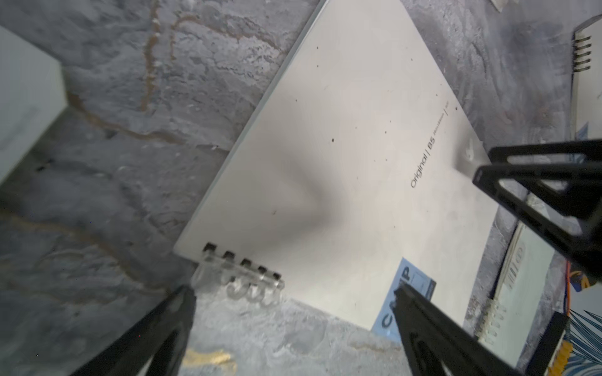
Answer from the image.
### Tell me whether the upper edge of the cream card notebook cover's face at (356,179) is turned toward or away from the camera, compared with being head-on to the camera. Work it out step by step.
Normal (right, down, forward): (0.46, 0.14, -0.88)
Result: Toward

